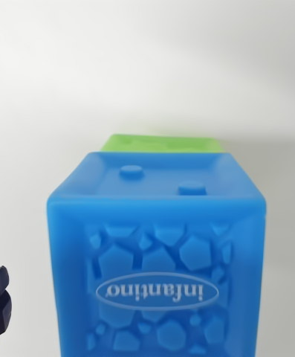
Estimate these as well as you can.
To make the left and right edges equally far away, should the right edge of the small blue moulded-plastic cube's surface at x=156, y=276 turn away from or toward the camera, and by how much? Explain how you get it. Normal (right, down, forward): x=-0.03, y=0.29, z=-0.96
Result: 0 degrees
